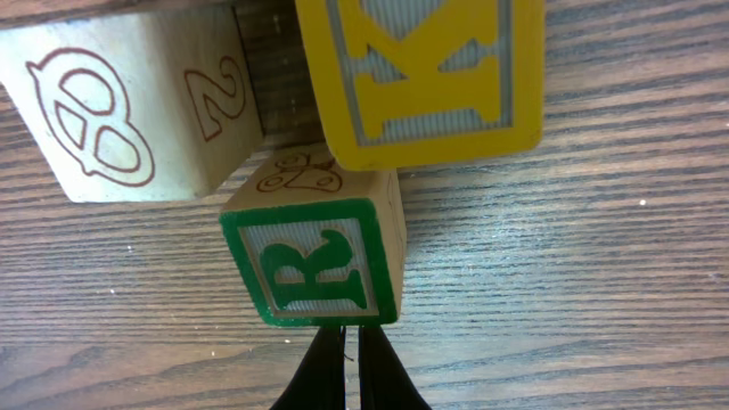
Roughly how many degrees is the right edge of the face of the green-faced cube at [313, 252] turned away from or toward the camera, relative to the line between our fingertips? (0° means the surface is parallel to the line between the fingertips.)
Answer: toward by 8°
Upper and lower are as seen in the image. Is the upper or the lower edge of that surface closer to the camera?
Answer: upper
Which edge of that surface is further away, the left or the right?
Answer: left
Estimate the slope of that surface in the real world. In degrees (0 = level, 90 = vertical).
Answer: 3°
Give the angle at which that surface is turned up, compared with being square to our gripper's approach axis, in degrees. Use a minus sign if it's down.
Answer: -3
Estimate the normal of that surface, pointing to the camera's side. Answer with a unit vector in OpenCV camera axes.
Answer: (-0.13, 0.46, -0.88)
